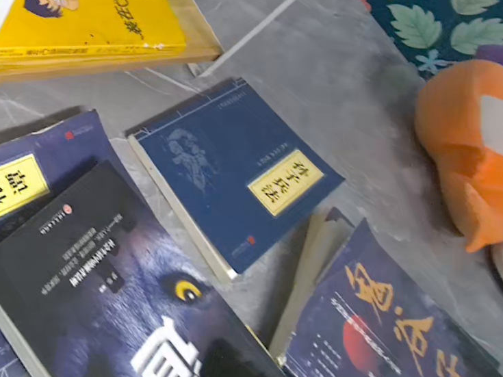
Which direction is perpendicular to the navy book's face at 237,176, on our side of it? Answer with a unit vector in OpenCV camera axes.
[0.63, -0.47, -0.62]
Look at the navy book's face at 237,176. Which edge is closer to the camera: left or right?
The left edge.
